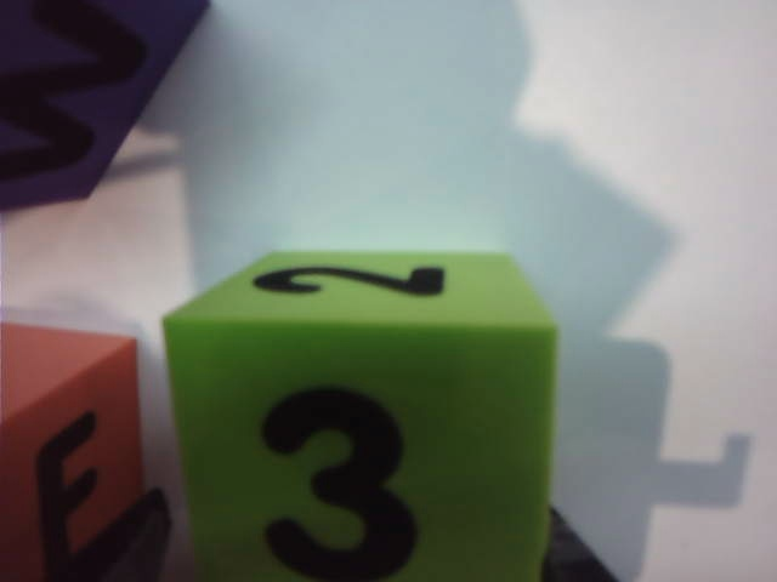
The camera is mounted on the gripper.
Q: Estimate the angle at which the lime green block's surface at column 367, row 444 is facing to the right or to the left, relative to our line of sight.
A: left by 8°
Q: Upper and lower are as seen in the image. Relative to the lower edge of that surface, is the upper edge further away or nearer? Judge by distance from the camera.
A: nearer
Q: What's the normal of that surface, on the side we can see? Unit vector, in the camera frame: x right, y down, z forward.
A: x=-0.09, y=0.24, z=-0.97
